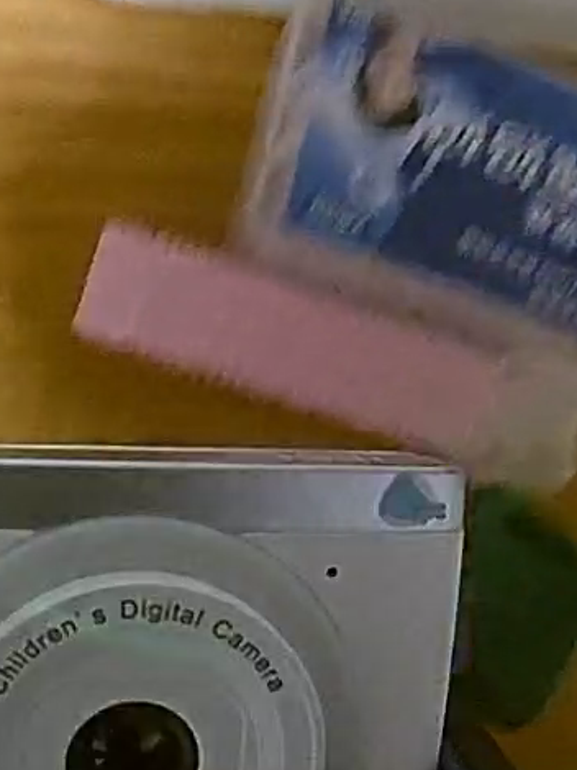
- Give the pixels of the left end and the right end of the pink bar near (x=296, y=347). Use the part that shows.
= (x=87, y=277) and (x=502, y=421)
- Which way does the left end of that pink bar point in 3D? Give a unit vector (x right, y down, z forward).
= (-0.93, -0.31, -0.19)
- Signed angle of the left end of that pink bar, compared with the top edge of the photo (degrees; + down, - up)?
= -19
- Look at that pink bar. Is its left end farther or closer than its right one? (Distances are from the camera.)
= closer
